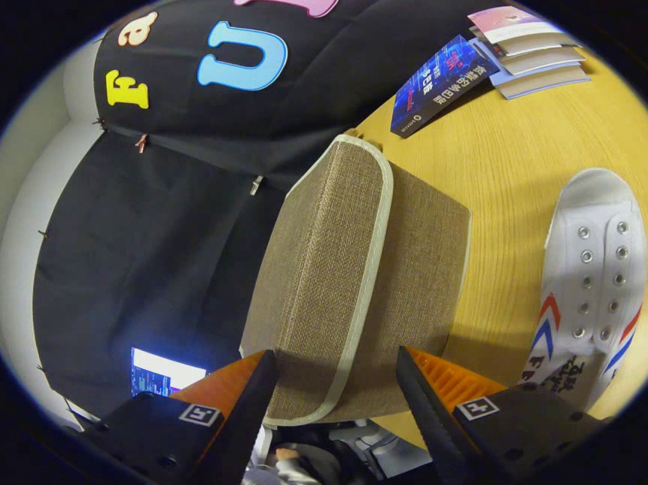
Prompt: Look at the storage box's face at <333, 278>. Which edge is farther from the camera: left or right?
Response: The right edge

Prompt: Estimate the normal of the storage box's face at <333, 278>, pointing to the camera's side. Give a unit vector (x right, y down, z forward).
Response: [0.44, -0.08, -0.89]

